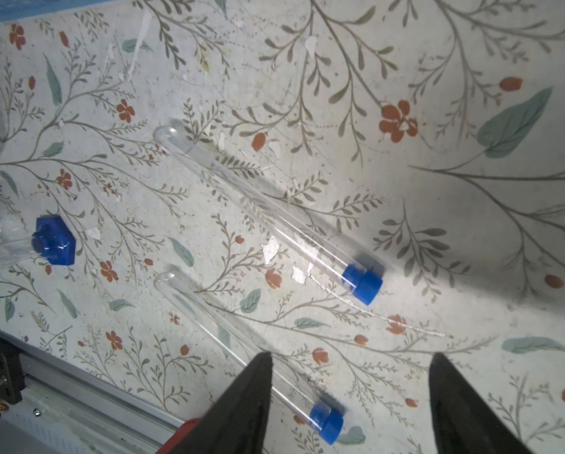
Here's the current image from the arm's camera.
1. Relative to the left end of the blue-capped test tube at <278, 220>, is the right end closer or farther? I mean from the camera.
closer
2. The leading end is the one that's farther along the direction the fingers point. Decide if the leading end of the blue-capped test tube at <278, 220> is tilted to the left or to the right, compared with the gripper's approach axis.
left
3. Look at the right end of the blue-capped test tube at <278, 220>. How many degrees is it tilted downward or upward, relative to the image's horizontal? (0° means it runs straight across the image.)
down by 37 degrees
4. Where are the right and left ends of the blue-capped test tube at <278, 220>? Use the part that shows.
<376, 295> and <157, 128>
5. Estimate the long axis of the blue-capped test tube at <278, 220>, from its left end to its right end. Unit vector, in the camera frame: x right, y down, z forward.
x=0.76, y=0.57, z=-0.32
